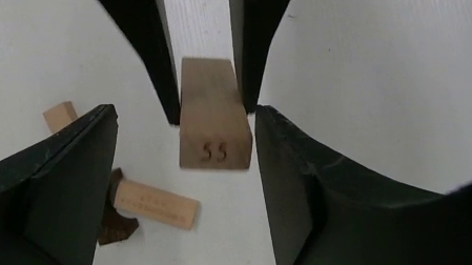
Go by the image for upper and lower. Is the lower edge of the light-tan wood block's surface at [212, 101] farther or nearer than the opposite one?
Nearer.
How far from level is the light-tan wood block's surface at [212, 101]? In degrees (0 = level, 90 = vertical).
69 deg.
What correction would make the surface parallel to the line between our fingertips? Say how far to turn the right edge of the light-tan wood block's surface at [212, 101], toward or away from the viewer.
Turn it 3 deg toward the viewer.
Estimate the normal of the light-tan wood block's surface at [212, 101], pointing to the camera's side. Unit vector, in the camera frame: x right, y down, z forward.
[0.09, -0.85, -0.52]
